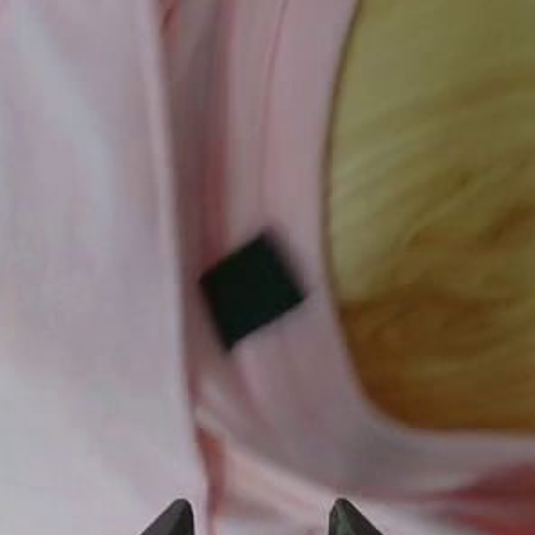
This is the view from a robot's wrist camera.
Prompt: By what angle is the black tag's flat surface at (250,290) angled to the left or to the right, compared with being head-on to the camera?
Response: 28 degrees to the left

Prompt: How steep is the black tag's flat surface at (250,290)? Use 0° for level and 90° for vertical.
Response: 6 degrees

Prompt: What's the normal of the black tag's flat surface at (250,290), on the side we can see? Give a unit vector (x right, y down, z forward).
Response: x=-0.43, y=0.26, z=-0.87

